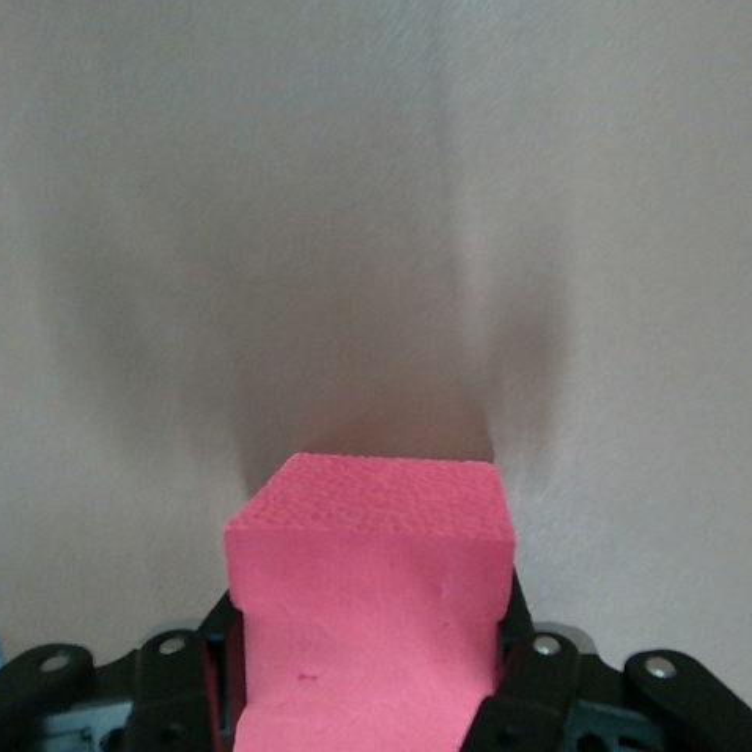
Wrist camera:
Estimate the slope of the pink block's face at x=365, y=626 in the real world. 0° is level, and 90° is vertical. 5 degrees.
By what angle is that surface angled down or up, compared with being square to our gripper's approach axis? Down by 4 degrees.
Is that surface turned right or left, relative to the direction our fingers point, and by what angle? Left by 2 degrees.
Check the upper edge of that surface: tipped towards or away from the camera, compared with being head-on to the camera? Towards the camera.
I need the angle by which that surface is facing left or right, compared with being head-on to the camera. Left by 7 degrees.
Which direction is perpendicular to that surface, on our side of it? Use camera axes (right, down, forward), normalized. (-0.10, 0.14, -0.98)
